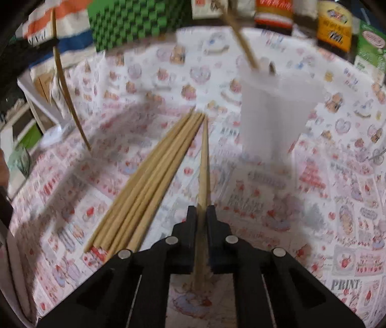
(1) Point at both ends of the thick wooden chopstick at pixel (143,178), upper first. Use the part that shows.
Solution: (191,111) and (103,249)
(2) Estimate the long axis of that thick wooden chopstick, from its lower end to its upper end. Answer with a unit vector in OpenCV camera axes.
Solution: [0.35, -0.71, 0.61]
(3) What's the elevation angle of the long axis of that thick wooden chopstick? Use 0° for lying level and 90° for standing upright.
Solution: 0 degrees.
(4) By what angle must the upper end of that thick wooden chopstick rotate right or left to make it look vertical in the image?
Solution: Turn it left by 33 degrees.
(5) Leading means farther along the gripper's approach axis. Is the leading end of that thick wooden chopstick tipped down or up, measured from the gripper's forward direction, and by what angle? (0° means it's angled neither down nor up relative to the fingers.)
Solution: Up by 36 degrees.
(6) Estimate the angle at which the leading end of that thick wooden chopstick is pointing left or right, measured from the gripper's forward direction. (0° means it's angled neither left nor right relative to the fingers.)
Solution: Right by 22 degrees.
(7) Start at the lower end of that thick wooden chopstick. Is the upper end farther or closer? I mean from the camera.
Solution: Farther.
